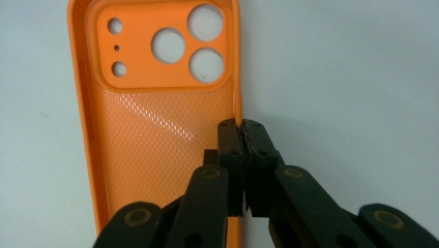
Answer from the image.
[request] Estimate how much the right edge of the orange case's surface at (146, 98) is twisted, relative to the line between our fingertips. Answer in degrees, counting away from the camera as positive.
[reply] -4
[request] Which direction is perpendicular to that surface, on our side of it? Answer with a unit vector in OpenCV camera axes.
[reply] x=-0.06, y=0.13, z=-0.99
